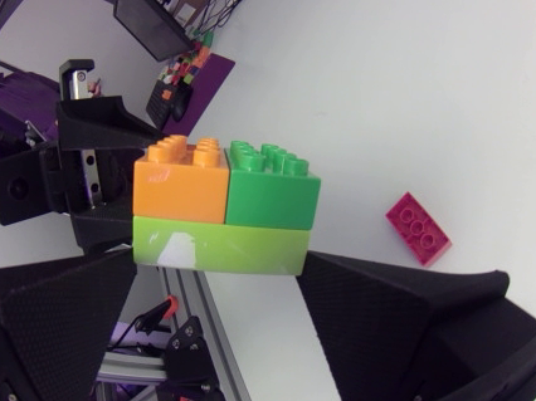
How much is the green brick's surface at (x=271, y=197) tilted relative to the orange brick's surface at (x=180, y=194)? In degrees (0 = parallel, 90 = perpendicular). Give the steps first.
Normal (right, down, forward): [0.18, 0.24, -0.95]
Other normal: [0.16, 0.24, -0.96]
Result: 1°
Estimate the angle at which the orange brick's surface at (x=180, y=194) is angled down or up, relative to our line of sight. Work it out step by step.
Normal (right, down, forward): [0.16, 0.24, -0.96]
Result: 13° down
